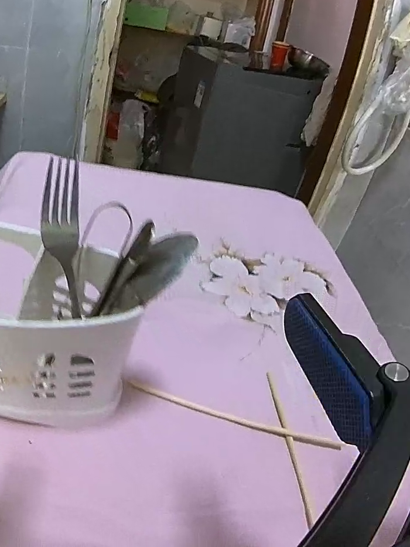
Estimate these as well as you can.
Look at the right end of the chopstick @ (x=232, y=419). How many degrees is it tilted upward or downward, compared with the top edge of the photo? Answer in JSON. {"direction": "down", "degrees": 17}
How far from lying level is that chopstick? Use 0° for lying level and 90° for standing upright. 1°
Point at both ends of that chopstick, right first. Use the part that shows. (x=343, y=445) and (x=125, y=380)
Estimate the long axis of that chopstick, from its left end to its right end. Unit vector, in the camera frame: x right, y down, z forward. x=0.94, y=0.34, z=-0.03
